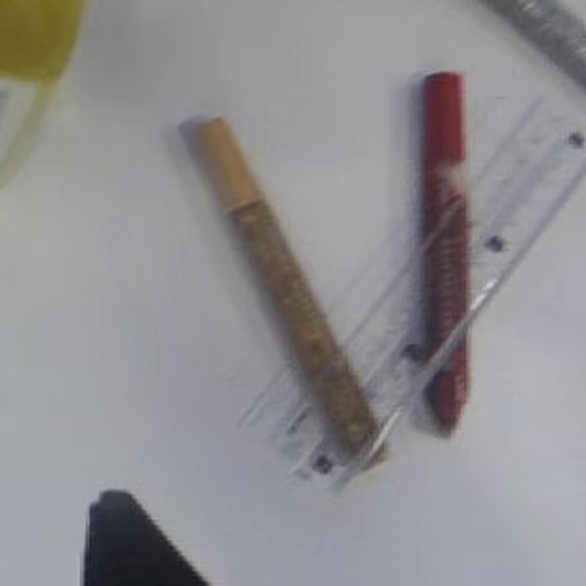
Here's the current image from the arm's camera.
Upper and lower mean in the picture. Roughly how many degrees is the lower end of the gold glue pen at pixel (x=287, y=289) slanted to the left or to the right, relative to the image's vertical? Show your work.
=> Ends: lower (x=373, y=464); upper (x=206, y=122)
Result: Right by 26°.
